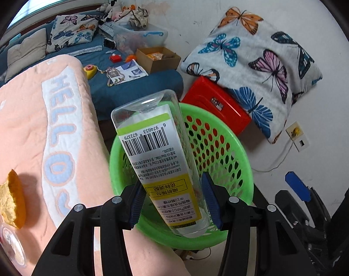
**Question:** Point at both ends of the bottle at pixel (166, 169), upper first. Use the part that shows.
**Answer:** (140, 98) and (195, 237)

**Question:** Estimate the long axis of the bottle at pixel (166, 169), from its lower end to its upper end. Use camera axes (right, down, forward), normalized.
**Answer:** x=-0.30, y=-0.92, z=-0.26

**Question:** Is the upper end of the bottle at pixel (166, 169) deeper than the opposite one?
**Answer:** No

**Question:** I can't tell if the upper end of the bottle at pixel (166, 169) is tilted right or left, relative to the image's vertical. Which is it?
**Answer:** Left

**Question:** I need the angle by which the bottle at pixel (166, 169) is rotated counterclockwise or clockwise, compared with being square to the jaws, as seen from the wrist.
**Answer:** Counterclockwise by 18 degrees

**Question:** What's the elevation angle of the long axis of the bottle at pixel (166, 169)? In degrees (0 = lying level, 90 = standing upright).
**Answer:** 37 degrees

